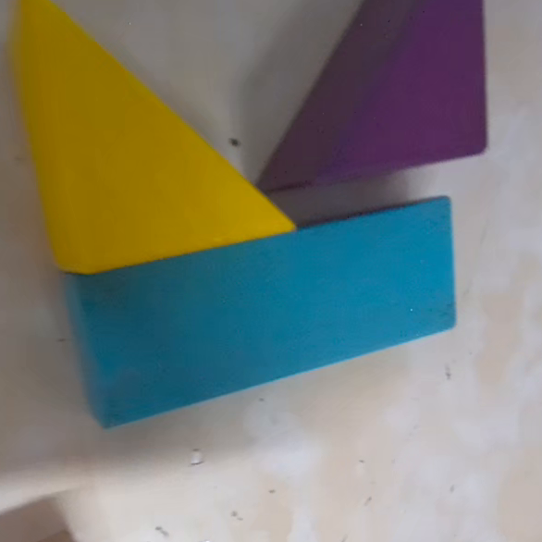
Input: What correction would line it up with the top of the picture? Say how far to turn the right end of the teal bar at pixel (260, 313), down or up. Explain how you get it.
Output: Ends: right (458, 251); left (80, 370)
Result: turn it 17° down
